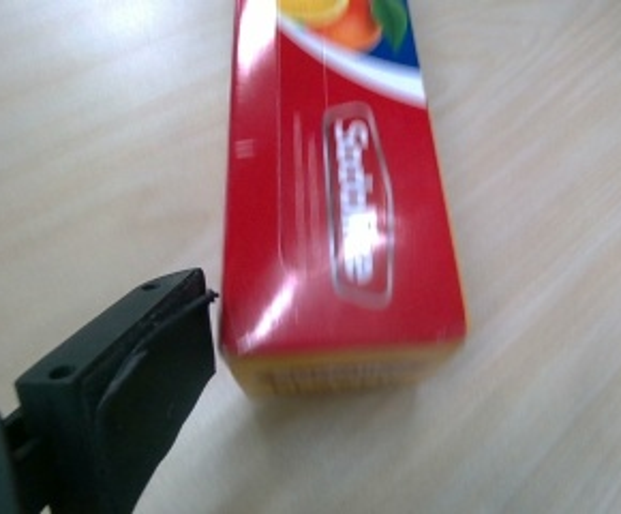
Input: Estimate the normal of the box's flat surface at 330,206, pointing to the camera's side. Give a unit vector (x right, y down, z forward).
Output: (-0.01, -0.43, -0.90)
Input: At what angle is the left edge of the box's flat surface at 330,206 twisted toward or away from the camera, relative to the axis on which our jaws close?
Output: toward the camera by 7°
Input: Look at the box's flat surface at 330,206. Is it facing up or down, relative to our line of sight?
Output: up
